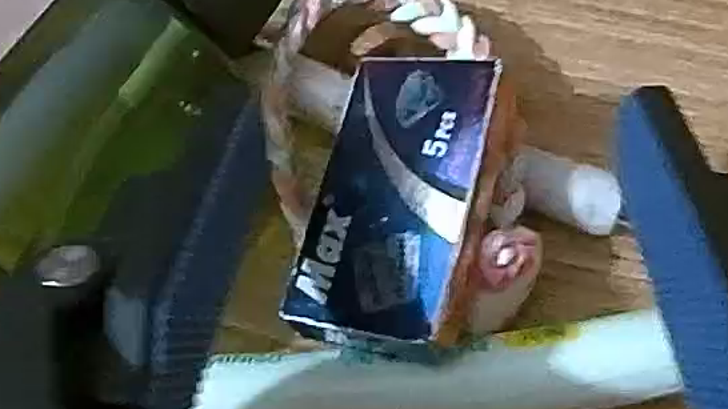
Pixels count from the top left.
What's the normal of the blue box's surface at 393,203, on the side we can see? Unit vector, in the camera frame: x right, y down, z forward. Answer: [-0.40, -0.36, -0.84]
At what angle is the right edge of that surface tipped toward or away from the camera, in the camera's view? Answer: toward by 23 deg
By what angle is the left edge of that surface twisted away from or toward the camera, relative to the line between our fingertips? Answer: away by 20 deg
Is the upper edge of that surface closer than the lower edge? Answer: no
